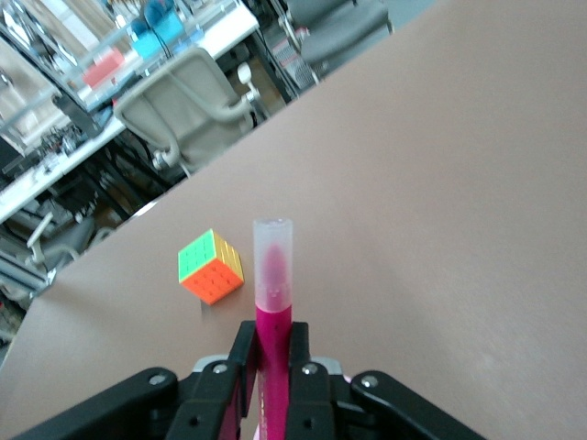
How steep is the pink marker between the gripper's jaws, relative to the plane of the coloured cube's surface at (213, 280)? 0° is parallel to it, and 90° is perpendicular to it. 19°
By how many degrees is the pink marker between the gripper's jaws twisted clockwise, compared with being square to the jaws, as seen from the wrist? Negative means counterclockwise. 3
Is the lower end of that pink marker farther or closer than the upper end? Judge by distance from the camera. farther
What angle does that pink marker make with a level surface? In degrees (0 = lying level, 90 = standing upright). 47°
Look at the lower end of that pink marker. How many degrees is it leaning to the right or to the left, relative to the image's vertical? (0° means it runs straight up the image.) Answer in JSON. {"direction": "none", "degrees": 0}
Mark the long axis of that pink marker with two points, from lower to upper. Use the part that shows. (272, 439) and (274, 219)
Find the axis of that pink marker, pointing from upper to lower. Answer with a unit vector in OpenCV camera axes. x=-0.02, y=0.97, z=0.25
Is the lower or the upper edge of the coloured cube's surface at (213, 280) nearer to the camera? upper
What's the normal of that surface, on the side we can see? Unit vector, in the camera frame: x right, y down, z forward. x=0.26, y=0.54, z=-0.80
